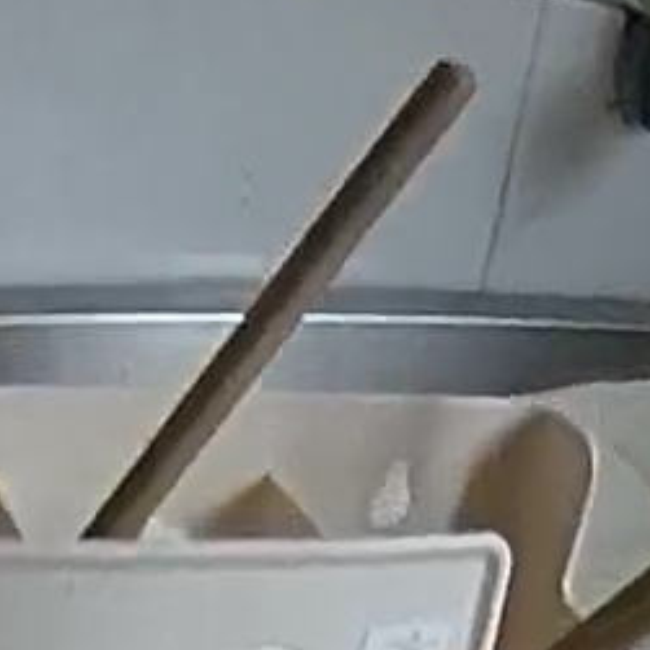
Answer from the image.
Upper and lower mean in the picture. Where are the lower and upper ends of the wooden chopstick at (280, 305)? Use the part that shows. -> (101, 547) and (460, 65)
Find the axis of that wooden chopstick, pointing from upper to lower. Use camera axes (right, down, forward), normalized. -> (-0.59, 0.79, 0.16)
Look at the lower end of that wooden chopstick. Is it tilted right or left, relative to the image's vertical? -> Left
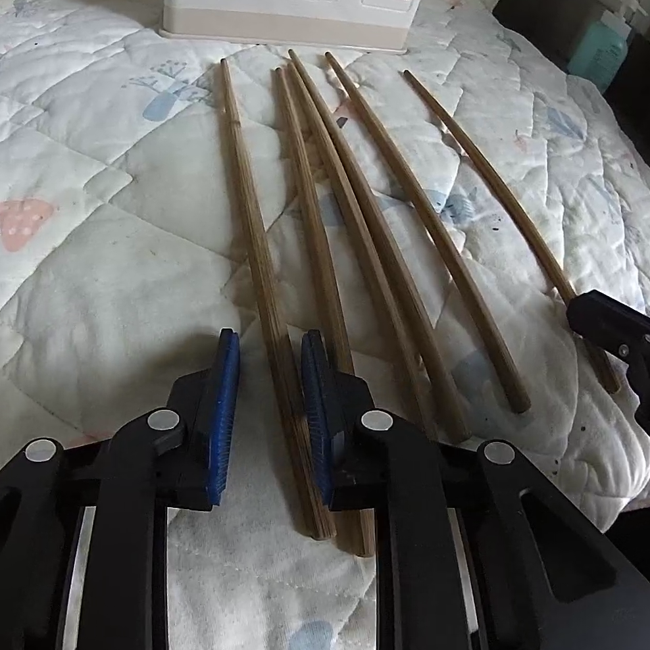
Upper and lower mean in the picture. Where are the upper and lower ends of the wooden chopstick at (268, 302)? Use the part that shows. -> (221, 60) and (319, 540)
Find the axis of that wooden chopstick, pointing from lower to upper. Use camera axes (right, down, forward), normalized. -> (-0.24, -0.90, 0.36)
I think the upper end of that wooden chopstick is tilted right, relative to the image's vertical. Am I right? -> No
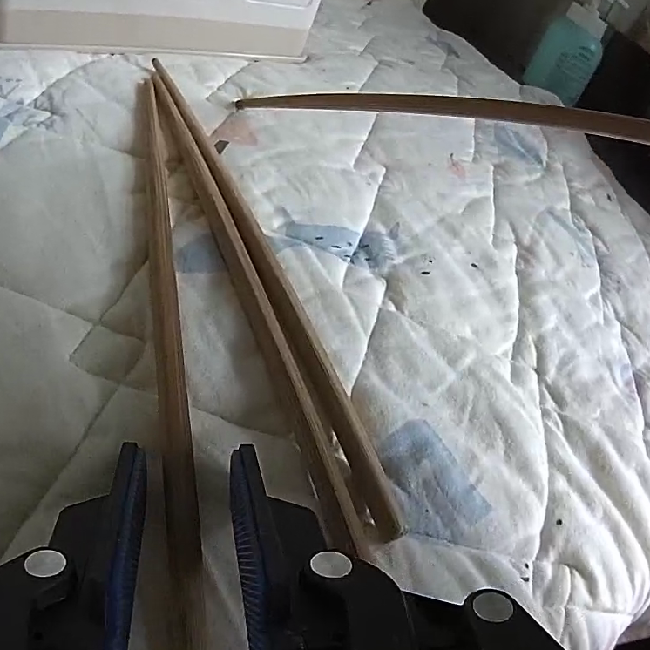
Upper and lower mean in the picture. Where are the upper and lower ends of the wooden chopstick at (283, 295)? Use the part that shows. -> (155, 59) and (395, 537)
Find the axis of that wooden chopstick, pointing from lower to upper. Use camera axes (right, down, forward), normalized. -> (-0.42, -0.79, 0.45)
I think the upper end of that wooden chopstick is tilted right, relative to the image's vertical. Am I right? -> No
